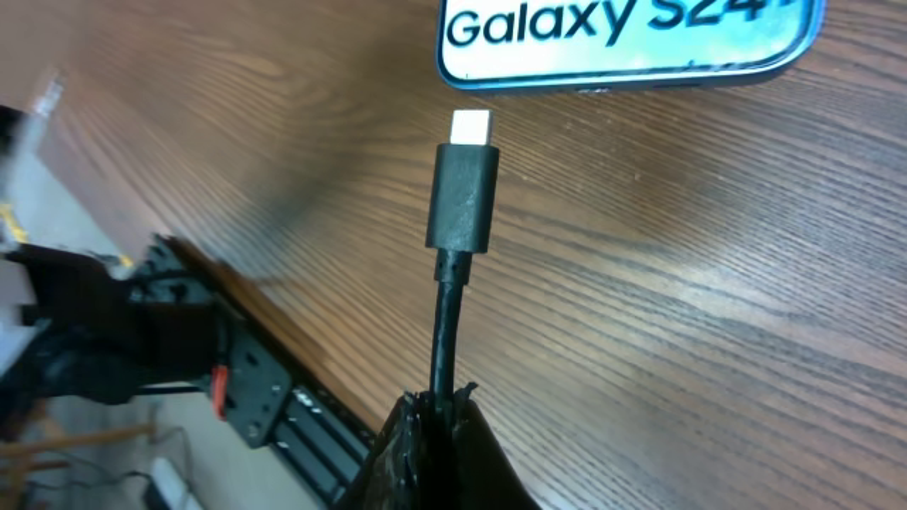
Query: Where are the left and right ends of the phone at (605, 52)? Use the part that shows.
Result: (436, 56) and (815, 46)
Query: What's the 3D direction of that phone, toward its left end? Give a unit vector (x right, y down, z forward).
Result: (-0.90, -0.15, 0.41)
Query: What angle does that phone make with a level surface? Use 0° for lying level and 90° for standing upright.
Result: 5°
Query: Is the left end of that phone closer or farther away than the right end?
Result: farther away
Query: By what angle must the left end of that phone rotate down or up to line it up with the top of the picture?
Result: turn it 2° up
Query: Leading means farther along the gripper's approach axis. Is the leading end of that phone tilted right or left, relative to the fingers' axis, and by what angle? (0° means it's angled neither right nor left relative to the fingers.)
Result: 64° left
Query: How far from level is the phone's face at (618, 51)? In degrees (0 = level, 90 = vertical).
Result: 10°
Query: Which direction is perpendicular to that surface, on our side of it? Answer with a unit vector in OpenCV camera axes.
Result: (-0.42, 0.03, -0.91)
